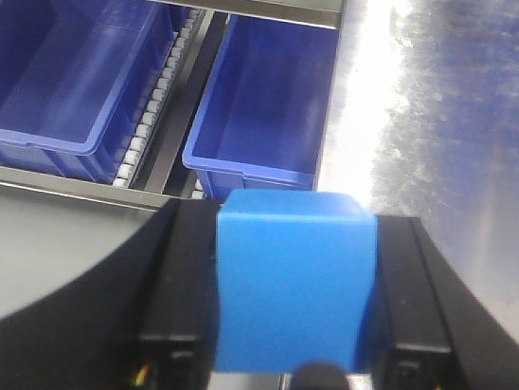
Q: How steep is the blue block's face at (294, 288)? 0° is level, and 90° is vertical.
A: 57°.
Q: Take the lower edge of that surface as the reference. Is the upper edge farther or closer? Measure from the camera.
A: Closer.
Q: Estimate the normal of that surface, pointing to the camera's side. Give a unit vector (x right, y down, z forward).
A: [-0.02, 0.40, -0.92]
